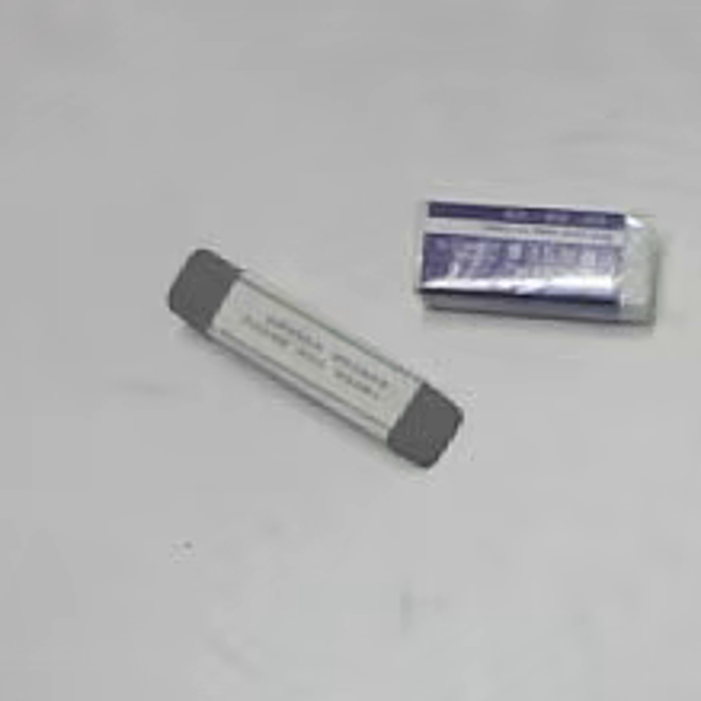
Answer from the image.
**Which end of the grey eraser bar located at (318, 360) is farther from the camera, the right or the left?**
left

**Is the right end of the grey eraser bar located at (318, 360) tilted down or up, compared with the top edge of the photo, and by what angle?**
32 degrees down

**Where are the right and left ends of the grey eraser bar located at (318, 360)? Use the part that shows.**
(450, 441) and (179, 274)

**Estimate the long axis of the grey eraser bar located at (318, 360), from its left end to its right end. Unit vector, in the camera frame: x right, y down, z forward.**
[0.80, 0.47, -0.36]

